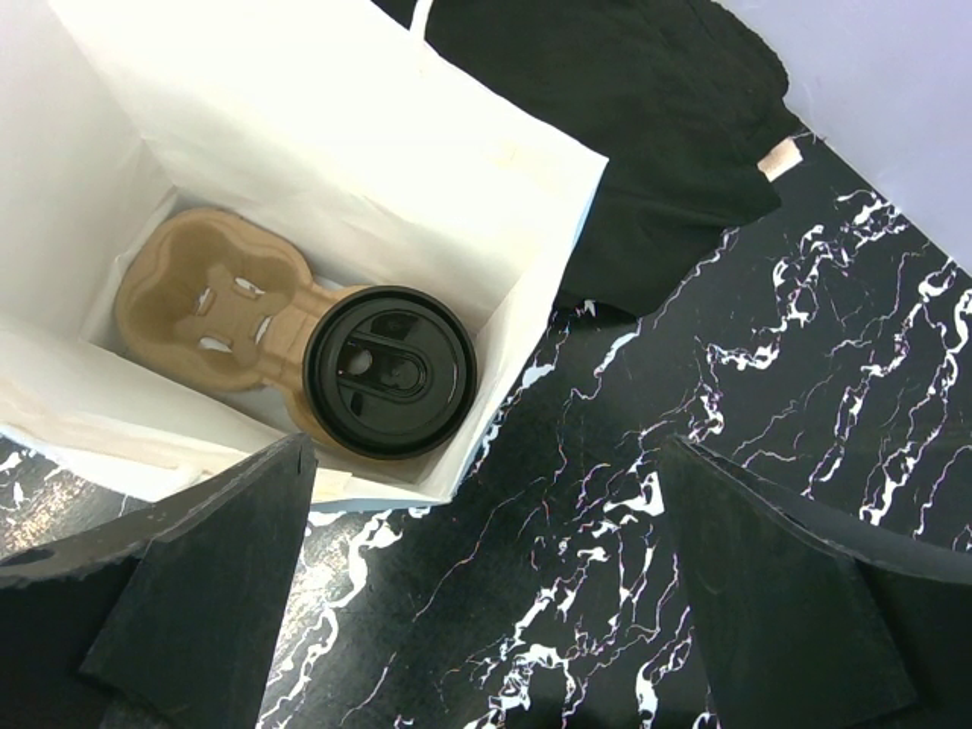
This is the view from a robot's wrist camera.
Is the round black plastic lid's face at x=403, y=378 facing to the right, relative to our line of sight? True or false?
True
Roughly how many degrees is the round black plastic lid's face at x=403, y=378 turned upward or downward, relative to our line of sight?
1 deg up
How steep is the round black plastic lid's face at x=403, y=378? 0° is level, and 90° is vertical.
10 deg
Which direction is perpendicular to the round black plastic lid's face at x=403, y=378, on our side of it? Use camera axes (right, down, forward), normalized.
[0.29, -0.05, -0.95]
